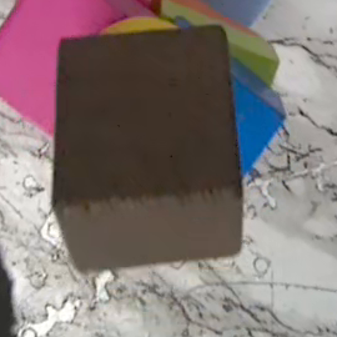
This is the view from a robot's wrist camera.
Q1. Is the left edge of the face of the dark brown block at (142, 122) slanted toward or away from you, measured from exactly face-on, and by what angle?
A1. Away by 6 deg

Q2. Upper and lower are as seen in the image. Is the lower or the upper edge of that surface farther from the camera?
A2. Upper

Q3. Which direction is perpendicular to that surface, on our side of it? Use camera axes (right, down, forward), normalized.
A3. x=-0.07, y=-0.32, z=-0.95

